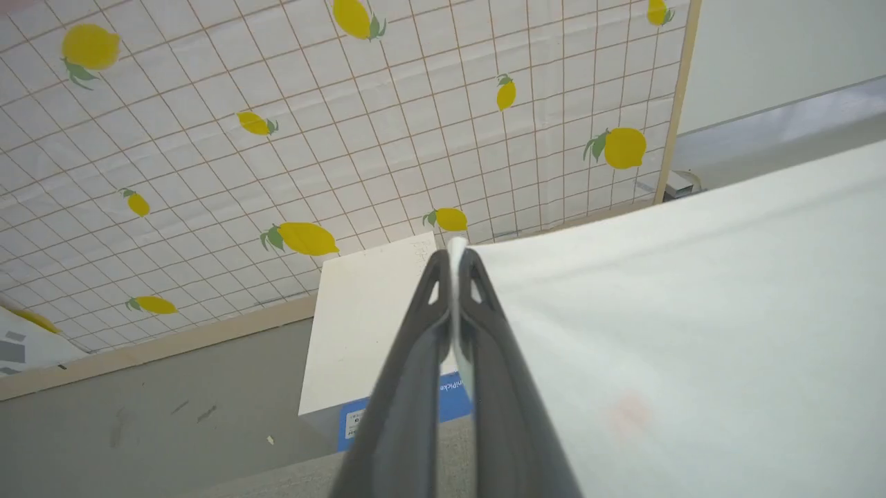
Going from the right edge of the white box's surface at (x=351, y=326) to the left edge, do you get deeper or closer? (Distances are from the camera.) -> Deeper
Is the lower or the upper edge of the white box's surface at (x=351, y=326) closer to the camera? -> The lower edge
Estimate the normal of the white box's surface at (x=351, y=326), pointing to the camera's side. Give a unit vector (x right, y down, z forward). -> (-0.24, -0.70, -0.67)
